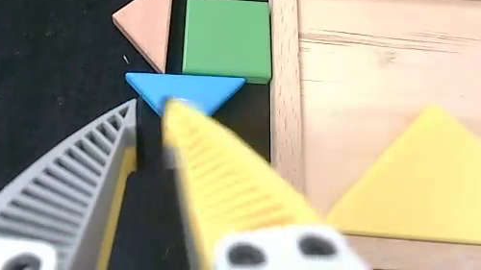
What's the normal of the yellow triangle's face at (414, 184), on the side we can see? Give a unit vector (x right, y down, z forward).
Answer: (0.17, -0.21, -0.96)
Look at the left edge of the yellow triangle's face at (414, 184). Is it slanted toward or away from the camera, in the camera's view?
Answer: Toward
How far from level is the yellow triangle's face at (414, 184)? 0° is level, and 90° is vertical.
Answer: 1°
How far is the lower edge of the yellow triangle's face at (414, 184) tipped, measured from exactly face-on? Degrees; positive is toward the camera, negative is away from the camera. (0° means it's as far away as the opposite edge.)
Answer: 9
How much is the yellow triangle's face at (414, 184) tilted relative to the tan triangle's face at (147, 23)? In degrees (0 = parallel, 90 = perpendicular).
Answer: 2°
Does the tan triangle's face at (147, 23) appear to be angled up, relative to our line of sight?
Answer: Yep
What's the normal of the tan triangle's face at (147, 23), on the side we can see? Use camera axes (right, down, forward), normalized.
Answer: (0.19, -0.23, -0.96)
